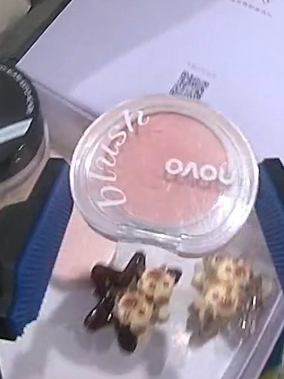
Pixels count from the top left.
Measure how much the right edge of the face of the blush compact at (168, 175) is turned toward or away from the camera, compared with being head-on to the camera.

0°

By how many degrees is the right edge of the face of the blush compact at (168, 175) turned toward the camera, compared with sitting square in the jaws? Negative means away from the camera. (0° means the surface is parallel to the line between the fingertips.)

1

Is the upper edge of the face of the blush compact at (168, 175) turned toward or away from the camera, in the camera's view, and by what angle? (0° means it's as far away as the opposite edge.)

Away from the camera by 22°

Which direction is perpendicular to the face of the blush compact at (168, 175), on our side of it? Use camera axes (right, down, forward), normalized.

(-0.05, -0.34, -0.94)

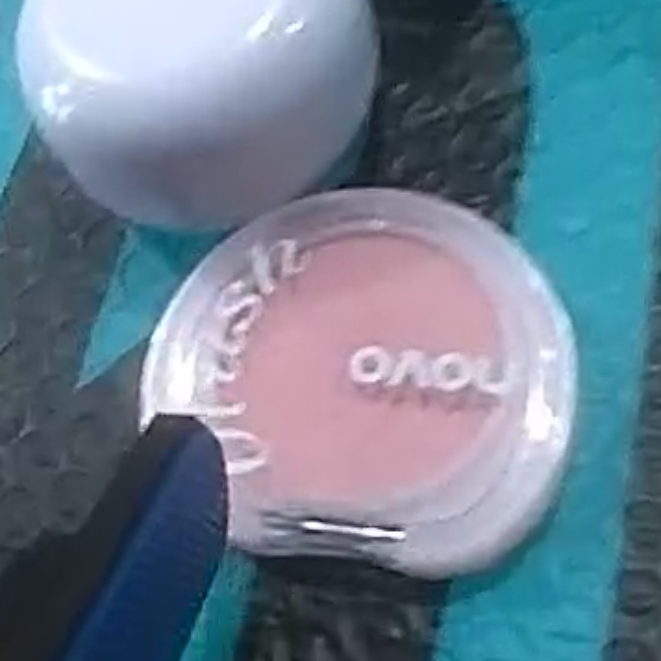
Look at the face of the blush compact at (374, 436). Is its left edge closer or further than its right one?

Further

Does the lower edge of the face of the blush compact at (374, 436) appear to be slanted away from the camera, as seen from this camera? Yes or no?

No

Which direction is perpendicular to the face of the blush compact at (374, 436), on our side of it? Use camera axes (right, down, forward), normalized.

(-0.24, -0.37, -0.90)

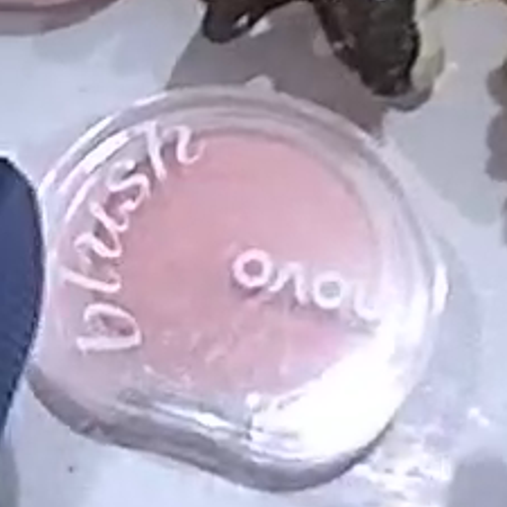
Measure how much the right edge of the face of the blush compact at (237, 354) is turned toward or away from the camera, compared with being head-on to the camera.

Away from the camera by 2°

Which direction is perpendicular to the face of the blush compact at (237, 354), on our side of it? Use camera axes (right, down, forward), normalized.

(0.05, -0.19, -0.98)

